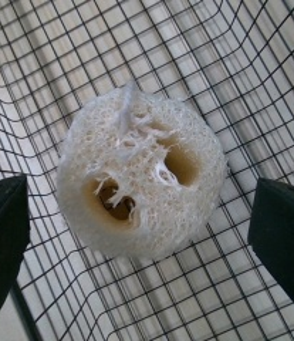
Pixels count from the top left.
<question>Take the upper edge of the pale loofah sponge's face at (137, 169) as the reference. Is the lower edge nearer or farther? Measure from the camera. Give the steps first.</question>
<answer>Normal (right, down, forward): (0.07, 0.15, -0.99)
Result: farther</answer>
